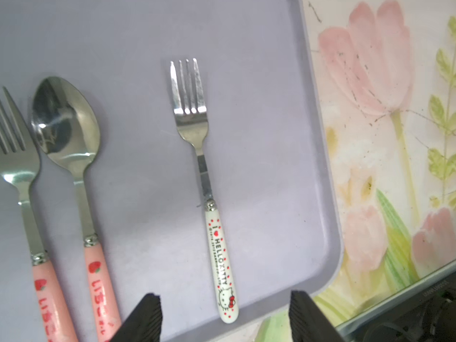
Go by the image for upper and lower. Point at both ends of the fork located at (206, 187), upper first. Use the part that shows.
(181, 60) and (232, 322)
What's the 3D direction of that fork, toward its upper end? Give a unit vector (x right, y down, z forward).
(-0.21, -0.98, 0.01)
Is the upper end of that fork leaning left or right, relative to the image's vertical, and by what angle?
left by 11°
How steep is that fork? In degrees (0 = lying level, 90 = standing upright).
6°
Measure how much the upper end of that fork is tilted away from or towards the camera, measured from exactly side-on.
towards by 3°
